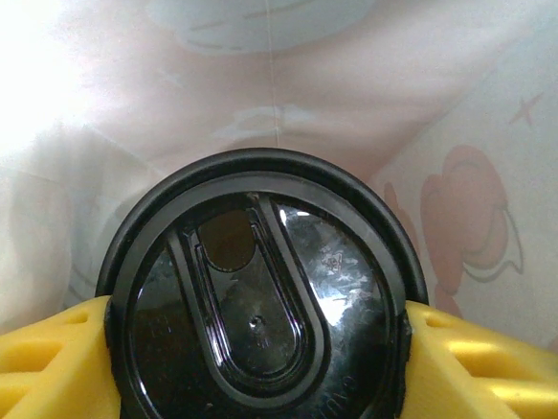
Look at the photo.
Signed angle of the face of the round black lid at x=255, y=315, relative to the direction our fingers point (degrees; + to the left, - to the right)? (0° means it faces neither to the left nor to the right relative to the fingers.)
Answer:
-1
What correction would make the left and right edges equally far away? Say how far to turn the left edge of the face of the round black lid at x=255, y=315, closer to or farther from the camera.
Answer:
0°.
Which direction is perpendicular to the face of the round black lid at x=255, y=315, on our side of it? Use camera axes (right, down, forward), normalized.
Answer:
x=0.07, y=-0.06, z=-1.00
